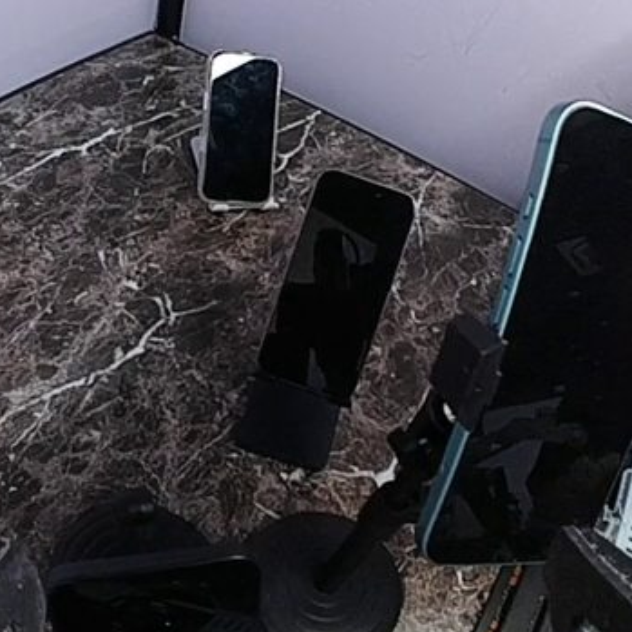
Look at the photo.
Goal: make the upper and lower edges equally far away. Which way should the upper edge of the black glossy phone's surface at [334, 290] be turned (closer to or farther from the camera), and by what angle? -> Turn it 4 degrees farther from the camera.
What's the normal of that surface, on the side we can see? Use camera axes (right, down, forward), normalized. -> x=-0.02, y=0.12, z=-0.99
